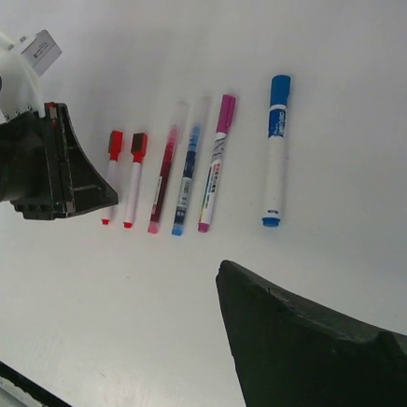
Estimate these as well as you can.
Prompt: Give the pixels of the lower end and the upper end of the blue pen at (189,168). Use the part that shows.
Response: (176,235) and (203,96)

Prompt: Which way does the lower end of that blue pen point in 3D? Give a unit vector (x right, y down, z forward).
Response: (-0.17, 0.94, -0.30)

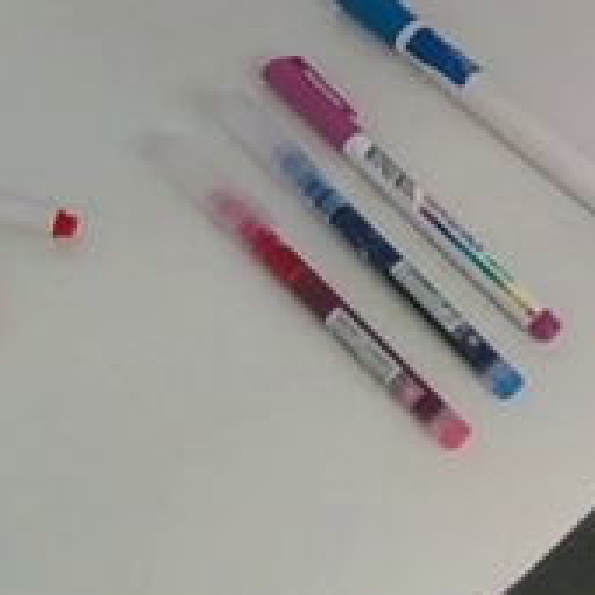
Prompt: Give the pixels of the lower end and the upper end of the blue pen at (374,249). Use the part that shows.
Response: (517,392) and (224,97)

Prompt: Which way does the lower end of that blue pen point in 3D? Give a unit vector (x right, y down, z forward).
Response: (0.62, 0.67, -0.42)

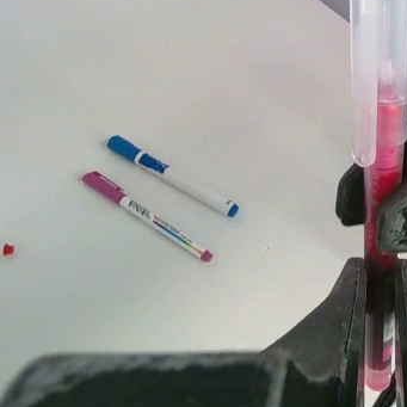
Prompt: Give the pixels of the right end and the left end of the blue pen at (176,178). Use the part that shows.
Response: (237,213) and (109,139)

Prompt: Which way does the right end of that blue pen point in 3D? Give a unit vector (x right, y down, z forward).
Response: (0.84, 0.51, -0.20)

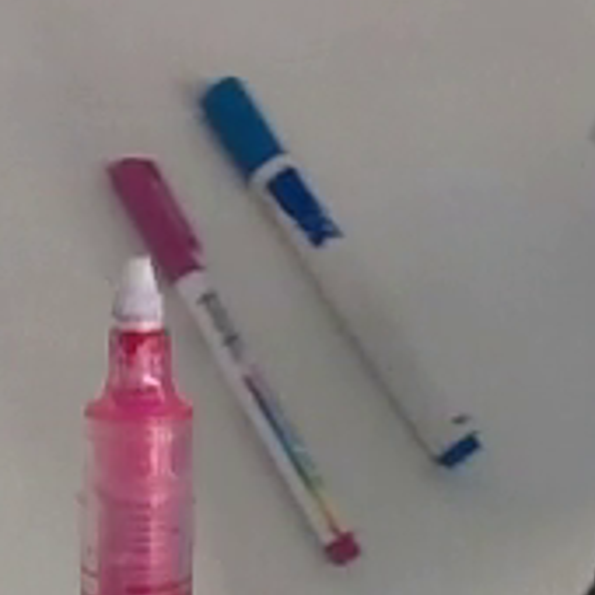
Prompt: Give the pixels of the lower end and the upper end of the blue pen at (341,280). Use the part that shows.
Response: (460,463) and (214,85)

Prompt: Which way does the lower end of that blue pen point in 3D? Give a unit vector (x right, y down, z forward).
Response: (0.56, 0.81, -0.19)

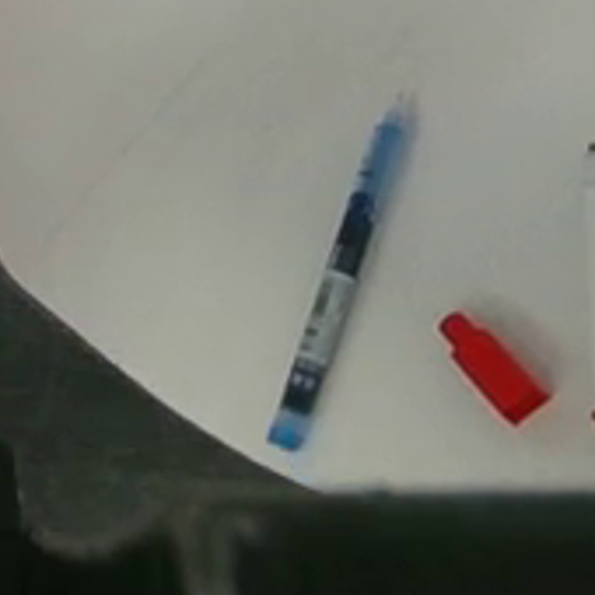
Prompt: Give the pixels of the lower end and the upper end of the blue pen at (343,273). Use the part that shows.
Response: (282,448) and (402,99)

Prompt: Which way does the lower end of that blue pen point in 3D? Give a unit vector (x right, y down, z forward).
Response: (-0.33, 0.91, -0.24)

